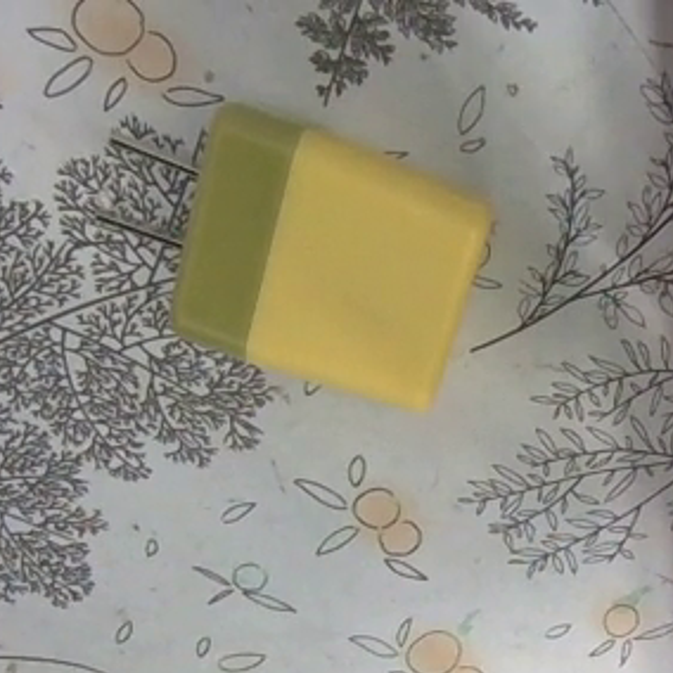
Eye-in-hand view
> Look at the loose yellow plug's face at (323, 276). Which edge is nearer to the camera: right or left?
the right edge
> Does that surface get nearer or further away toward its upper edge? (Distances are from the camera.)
nearer
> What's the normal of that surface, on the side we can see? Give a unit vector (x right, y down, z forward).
x=-0.16, y=0.22, z=-0.96
